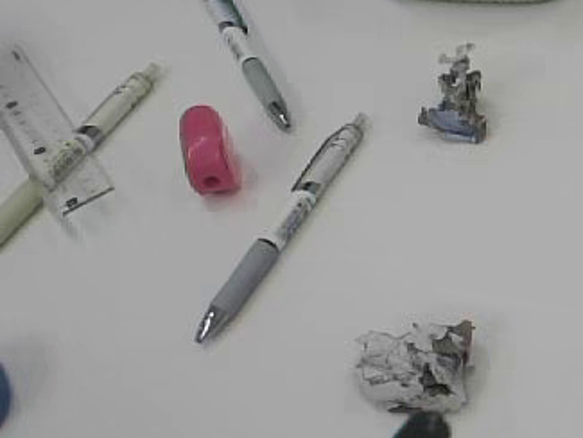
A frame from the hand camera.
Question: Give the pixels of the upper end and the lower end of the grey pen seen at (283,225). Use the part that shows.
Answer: (362,114) and (199,343)

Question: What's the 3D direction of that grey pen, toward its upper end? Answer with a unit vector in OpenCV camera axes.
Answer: (0.49, -0.73, 0.47)

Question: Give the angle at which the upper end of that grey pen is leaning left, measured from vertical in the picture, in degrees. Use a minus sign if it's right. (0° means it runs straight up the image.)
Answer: -35

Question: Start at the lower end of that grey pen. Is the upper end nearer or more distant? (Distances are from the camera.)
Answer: More distant

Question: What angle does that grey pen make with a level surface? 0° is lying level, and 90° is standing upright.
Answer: 0°

